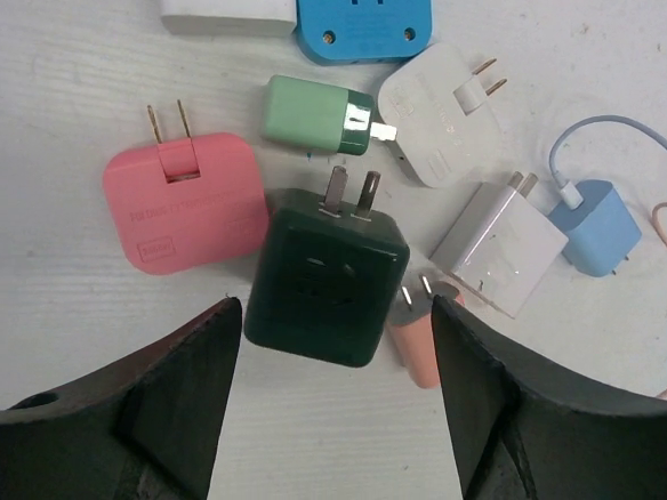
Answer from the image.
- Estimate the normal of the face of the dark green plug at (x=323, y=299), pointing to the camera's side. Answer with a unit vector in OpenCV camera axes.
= x=0.08, y=0.33, z=-0.94
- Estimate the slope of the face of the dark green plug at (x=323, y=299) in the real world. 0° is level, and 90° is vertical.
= 11 degrees.
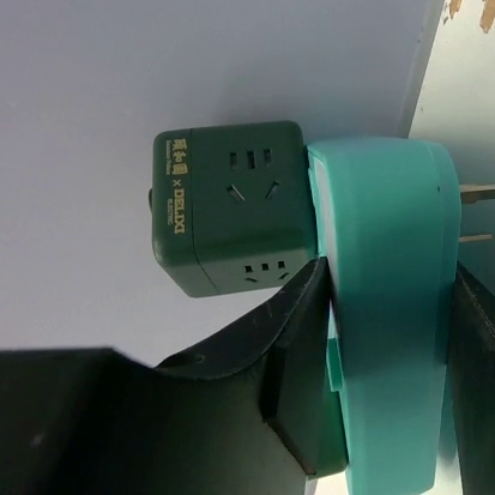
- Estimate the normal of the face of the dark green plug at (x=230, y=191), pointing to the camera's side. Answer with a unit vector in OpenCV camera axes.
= x=-0.19, y=-0.29, z=-0.94
